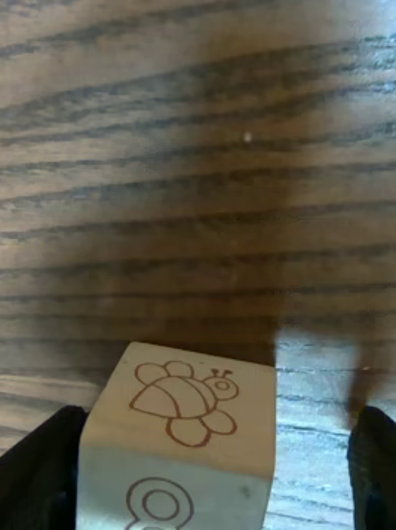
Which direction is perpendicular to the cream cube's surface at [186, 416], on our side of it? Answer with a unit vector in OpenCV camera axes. [0.15, -0.90, -0.42]
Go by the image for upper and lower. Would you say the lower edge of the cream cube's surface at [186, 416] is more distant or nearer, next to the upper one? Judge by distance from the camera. nearer
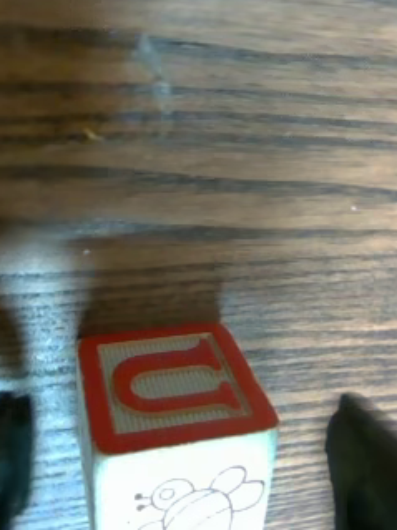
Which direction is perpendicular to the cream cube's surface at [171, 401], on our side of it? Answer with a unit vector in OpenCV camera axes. [0.06, -0.86, -0.51]
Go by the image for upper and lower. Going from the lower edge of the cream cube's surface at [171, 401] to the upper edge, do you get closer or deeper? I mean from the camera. deeper
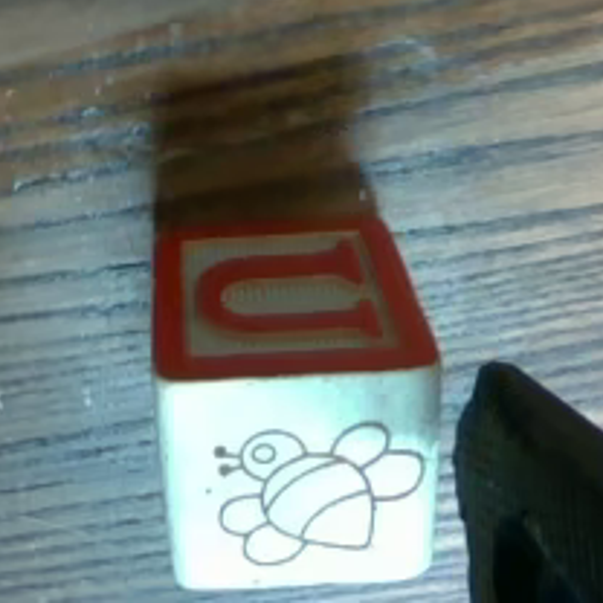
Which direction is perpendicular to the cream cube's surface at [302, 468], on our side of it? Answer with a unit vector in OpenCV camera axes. [0.14, 0.52, -0.84]
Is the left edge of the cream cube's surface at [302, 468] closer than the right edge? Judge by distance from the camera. yes
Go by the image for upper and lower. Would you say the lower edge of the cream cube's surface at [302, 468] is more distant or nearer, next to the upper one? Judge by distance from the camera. more distant
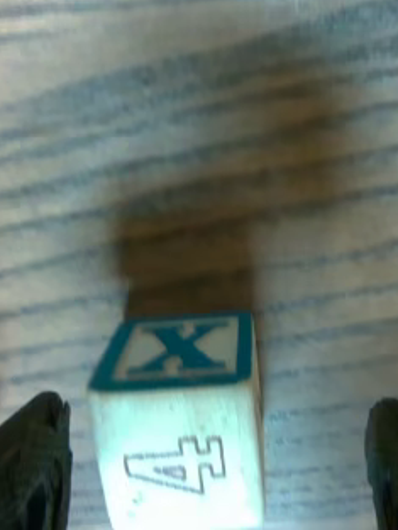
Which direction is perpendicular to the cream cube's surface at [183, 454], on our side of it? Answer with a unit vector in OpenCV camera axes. [-0.08, 0.24, -0.97]
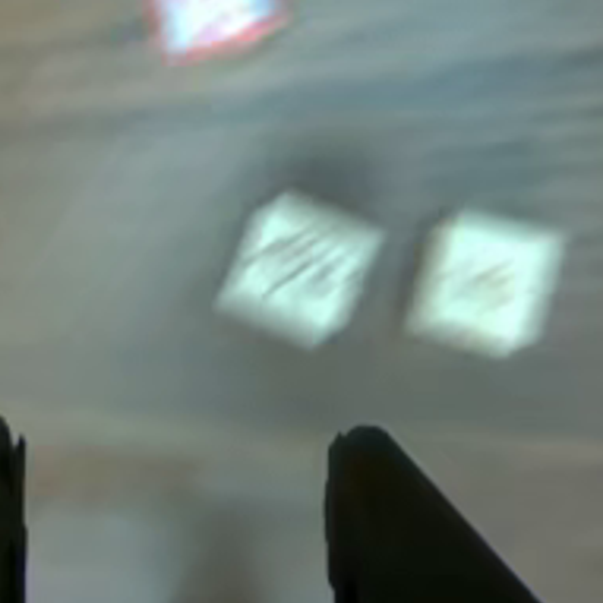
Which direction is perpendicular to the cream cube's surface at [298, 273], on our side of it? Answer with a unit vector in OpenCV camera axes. [0.00, 0.11, -0.99]
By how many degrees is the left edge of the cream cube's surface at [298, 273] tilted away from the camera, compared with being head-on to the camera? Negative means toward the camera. 0
